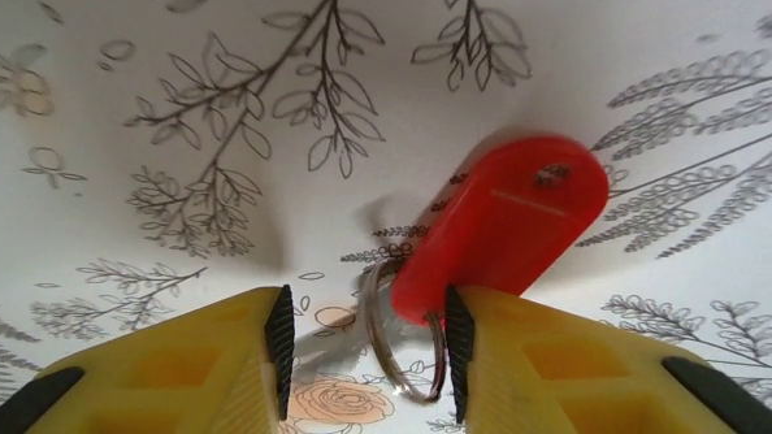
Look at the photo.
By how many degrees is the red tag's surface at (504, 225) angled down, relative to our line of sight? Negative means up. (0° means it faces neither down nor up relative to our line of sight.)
46
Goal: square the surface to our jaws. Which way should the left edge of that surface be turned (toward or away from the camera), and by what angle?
turn it toward the camera by 7°
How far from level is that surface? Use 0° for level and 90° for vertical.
4°
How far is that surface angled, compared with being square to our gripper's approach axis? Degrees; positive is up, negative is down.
-9
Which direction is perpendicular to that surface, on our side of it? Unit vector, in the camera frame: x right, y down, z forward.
[-0.08, 0.70, -0.71]
